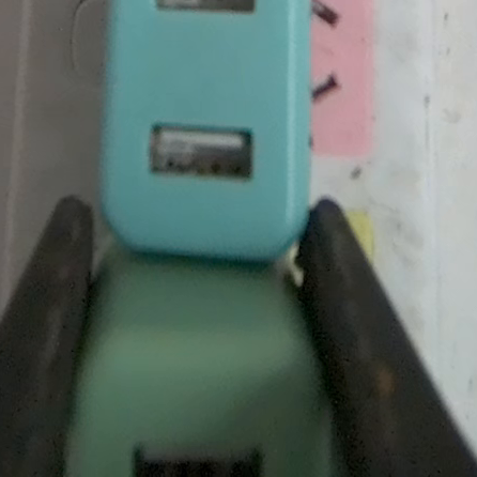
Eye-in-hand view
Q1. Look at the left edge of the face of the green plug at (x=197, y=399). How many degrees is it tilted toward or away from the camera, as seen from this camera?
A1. 5° away from the camera.

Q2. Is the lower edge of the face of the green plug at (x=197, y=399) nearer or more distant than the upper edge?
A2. More distant.

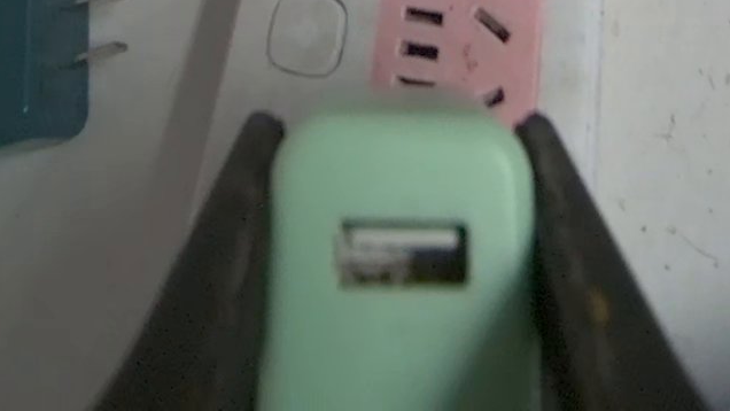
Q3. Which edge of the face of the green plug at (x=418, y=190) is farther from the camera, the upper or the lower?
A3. The lower edge.

